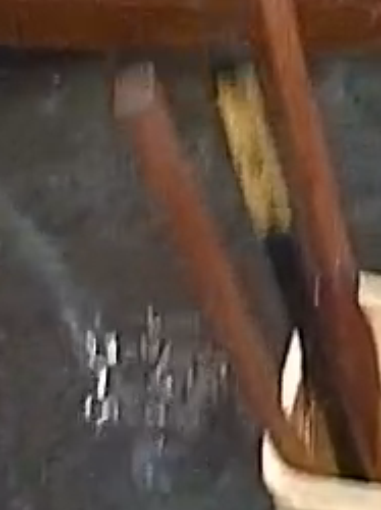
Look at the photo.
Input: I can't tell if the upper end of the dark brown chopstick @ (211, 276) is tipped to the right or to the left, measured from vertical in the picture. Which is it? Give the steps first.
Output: Ends: upper (125, 70); lower (304, 477)
Result: Left.
